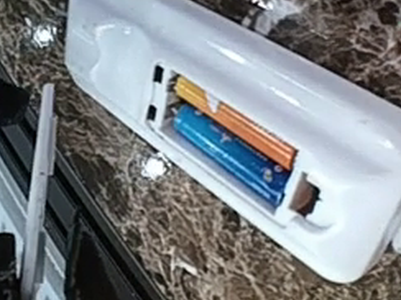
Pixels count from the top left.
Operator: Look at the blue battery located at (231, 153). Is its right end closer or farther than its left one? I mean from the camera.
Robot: Closer
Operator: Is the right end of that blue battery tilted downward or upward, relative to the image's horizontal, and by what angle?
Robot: Downward by 37°
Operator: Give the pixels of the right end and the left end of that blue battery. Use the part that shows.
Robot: (285, 195) and (177, 111)
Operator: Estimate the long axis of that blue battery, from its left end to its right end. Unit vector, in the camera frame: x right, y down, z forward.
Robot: (0.67, 0.54, -0.51)
